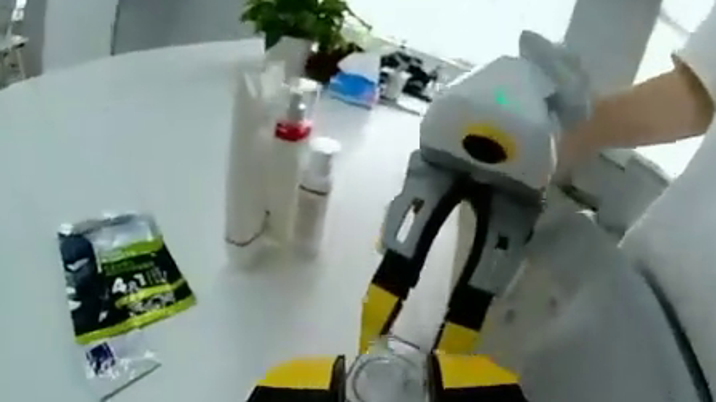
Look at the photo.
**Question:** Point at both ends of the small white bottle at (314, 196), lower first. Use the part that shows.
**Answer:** (305, 255) and (324, 137)

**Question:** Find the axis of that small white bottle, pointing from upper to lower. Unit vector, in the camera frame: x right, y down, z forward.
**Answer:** x=-0.20, y=0.87, z=0.45

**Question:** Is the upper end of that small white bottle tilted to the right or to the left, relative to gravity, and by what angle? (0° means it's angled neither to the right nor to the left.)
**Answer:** Left by 4°.

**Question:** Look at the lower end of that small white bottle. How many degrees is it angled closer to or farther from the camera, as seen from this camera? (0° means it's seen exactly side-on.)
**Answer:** Farther by 28°.

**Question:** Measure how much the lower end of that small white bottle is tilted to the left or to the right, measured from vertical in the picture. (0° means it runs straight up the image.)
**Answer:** Left by 9°.

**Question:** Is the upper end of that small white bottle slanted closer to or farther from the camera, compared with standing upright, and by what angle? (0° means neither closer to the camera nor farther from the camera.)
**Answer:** Farther by 4°.

